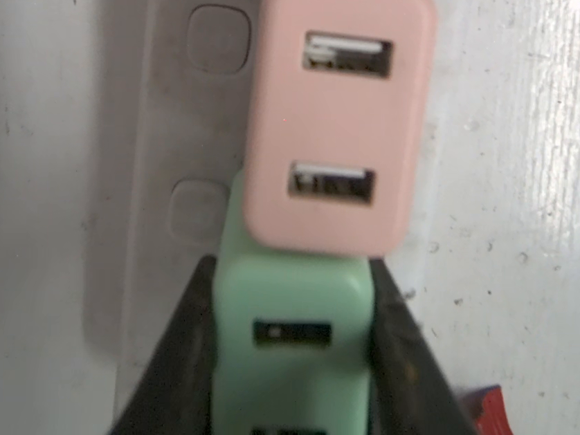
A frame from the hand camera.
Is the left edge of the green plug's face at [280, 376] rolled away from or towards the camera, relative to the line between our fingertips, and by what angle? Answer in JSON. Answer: {"direction": "away", "degrees": 2}
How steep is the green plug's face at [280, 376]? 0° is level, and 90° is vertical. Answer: 0 degrees
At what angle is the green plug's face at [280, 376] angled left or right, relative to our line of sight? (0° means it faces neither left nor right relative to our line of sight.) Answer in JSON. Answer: {"direction": "left", "degrees": 3}
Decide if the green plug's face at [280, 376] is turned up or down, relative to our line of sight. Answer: down
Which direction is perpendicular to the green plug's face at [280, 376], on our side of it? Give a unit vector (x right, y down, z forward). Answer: x=-0.02, y=0.50, z=-0.87
